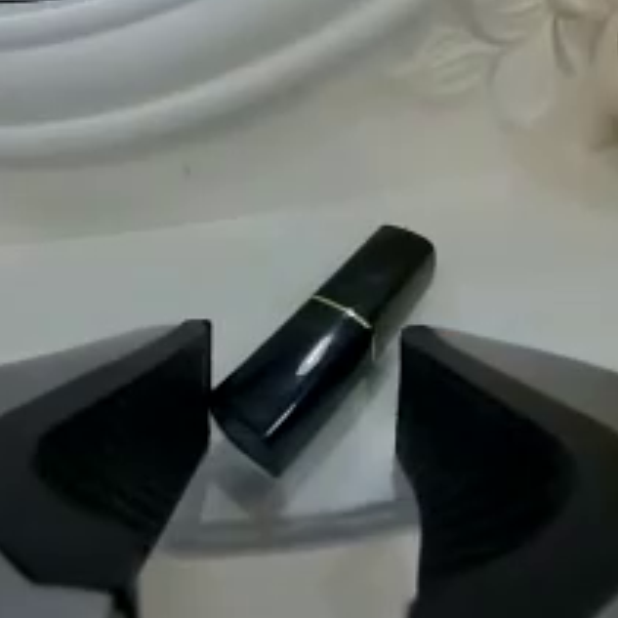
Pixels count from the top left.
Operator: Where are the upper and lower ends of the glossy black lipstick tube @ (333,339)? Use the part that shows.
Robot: (417,234) and (237,446)
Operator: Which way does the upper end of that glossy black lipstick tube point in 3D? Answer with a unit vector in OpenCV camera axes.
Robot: (0.61, -0.65, 0.45)
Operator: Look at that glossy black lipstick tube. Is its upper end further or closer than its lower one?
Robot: Further.
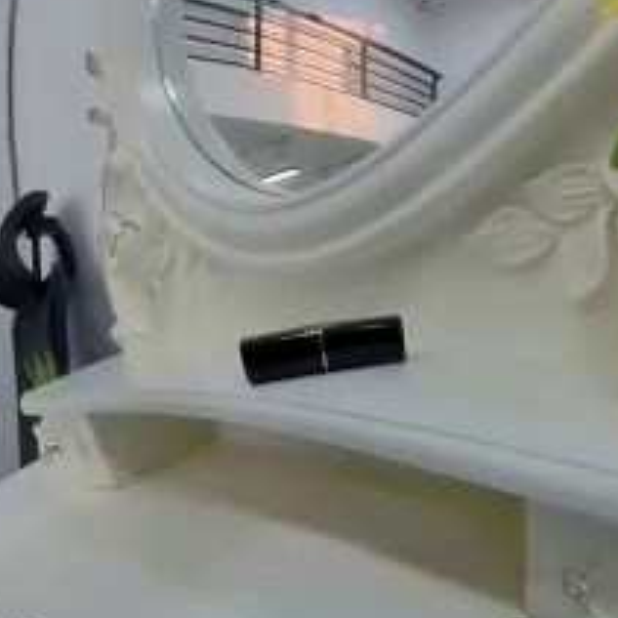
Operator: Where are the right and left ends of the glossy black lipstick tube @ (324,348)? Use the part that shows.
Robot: (403,337) and (242,364)
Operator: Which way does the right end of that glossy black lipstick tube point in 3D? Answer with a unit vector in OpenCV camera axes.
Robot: (0.97, -0.17, -0.17)
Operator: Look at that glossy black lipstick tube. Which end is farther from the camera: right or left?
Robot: The left end.
